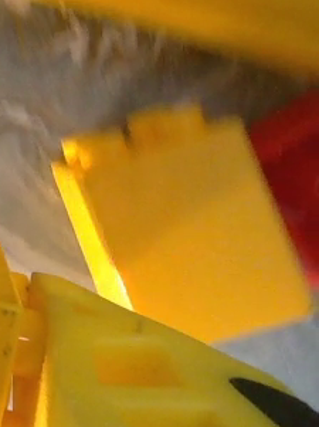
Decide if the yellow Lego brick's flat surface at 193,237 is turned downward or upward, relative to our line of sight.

Down

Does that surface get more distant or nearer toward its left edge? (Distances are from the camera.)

Nearer

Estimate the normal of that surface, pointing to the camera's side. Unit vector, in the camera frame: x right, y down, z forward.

x=0.33, y=0.14, z=-0.93

